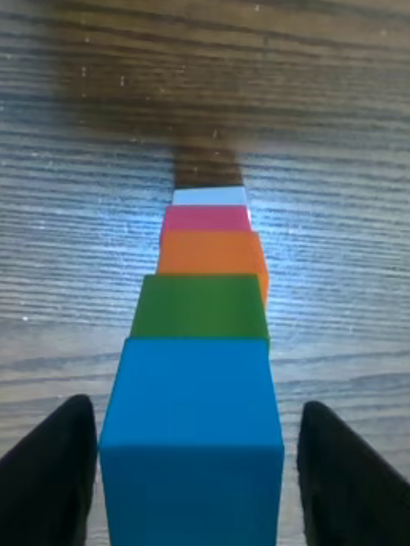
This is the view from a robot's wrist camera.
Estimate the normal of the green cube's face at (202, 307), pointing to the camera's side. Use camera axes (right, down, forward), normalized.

x=0.00, y=-0.85, z=-0.52

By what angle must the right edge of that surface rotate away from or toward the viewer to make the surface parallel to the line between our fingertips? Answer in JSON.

{"turn": "away", "degrees": 1}

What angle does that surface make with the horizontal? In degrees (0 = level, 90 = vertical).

83 deg

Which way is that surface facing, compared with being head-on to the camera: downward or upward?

Up

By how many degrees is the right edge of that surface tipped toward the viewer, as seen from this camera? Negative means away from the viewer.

0

